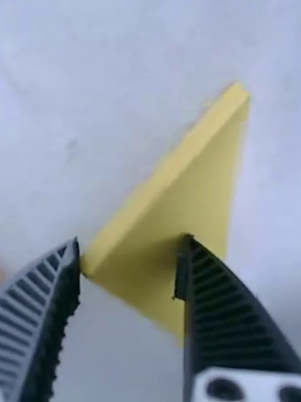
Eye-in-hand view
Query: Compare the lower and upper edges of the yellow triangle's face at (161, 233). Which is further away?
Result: Lower
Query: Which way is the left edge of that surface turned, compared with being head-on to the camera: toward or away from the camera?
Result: Toward
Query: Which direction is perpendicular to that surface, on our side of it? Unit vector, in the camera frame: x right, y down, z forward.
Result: (0.44, 0.42, -0.80)
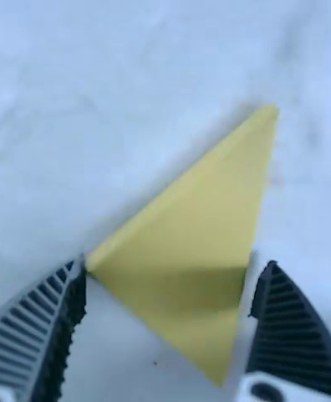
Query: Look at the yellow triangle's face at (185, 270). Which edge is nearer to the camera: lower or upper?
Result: Upper
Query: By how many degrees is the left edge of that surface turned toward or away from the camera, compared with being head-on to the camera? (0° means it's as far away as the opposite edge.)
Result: 11 degrees toward
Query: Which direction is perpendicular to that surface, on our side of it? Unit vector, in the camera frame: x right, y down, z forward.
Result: (0.12, 0.35, -0.93)
